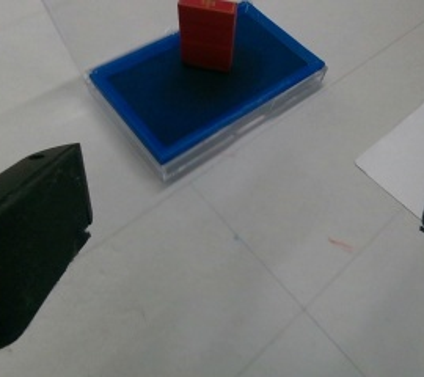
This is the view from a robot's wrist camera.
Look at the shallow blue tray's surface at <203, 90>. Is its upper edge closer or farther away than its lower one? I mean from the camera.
Farther away.

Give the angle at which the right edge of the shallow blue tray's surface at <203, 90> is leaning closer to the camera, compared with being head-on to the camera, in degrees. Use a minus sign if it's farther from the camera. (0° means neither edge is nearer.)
0

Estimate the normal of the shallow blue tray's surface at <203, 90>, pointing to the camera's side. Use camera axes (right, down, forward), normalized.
(0.01, -0.48, -0.88)

